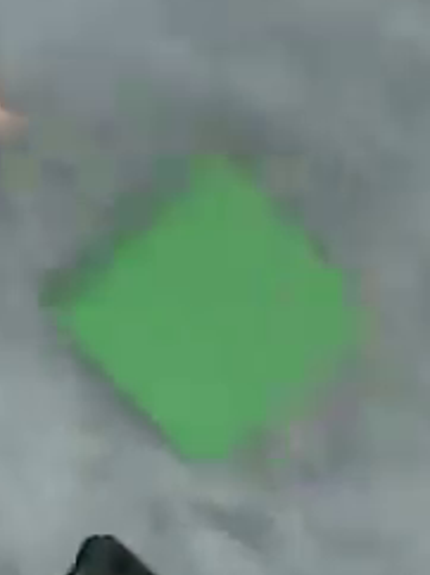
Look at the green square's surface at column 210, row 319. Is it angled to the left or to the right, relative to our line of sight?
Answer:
To the right
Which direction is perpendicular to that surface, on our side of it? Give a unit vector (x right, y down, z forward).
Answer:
(0.39, 0.09, -0.91)
